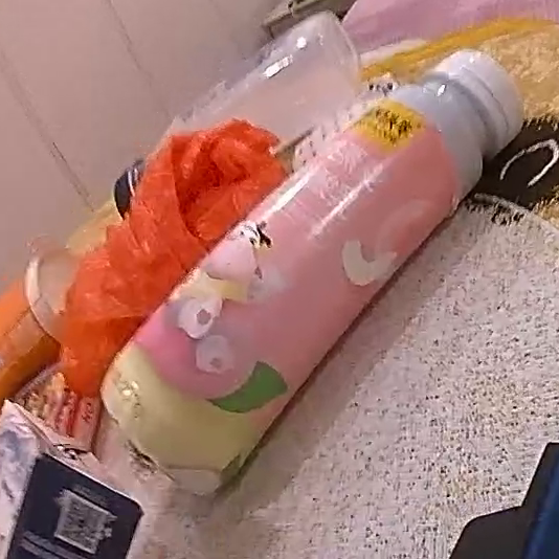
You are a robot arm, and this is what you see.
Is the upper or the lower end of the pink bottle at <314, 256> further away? Upper.
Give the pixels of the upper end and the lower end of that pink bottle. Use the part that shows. <510, 76> and <148, 458>
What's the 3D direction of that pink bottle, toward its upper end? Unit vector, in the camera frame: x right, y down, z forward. (0.70, -0.69, 0.17)
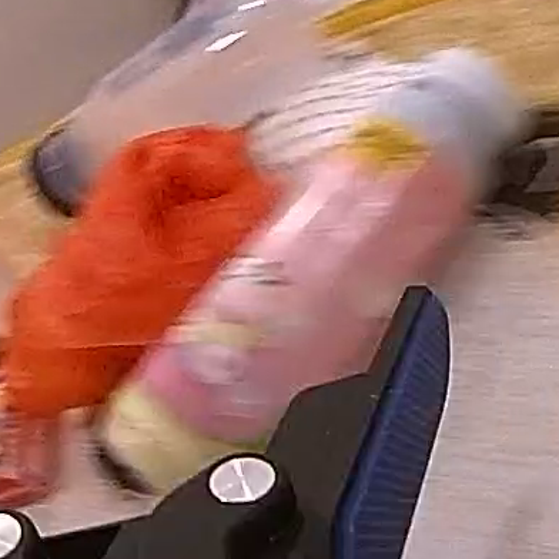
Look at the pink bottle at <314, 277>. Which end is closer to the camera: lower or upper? Lower.
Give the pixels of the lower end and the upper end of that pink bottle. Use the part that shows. <127, 475> and <508, 81>
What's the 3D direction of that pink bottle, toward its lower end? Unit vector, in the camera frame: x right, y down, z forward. (-0.70, 0.69, -0.19)
